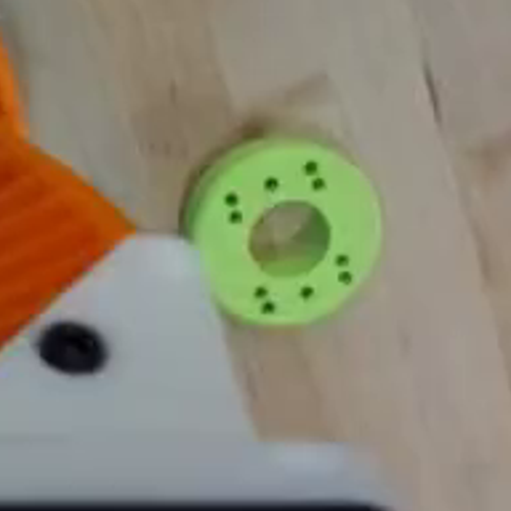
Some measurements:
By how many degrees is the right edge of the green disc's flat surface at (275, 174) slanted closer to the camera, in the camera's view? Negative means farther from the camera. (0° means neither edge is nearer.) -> -25
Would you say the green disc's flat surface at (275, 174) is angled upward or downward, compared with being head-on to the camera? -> Downward
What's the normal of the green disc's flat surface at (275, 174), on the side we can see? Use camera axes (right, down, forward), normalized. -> x=0.37, y=0.38, z=-0.85
